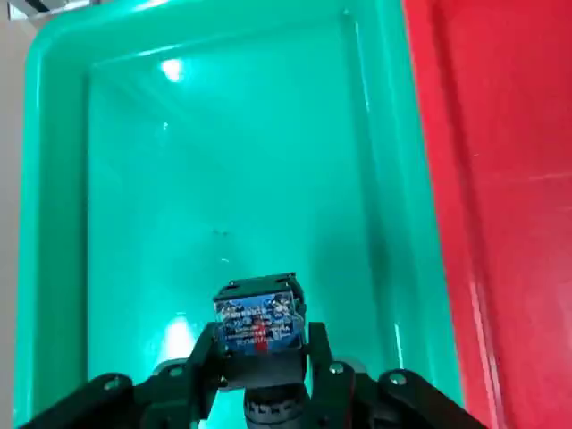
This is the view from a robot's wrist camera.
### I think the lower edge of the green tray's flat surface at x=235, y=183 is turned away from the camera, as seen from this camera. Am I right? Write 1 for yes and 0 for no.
0

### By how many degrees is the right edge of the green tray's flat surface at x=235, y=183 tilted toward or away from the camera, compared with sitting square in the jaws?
10° toward

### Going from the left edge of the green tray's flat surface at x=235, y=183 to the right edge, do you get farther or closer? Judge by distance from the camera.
closer

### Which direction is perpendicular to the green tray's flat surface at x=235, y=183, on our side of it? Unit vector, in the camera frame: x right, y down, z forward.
[-0.19, -0.14, -0.97]

